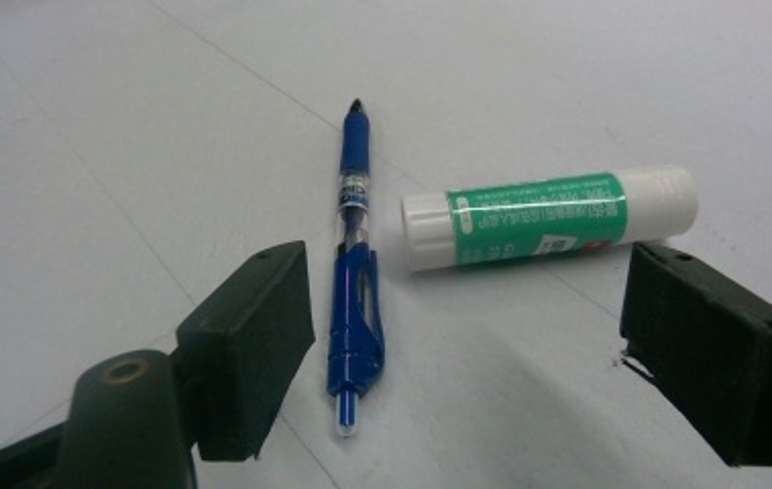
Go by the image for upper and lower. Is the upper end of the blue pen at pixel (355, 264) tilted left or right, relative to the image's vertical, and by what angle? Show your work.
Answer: Ends: upper (356, 100); lower (355, 434)
Result: 0°.
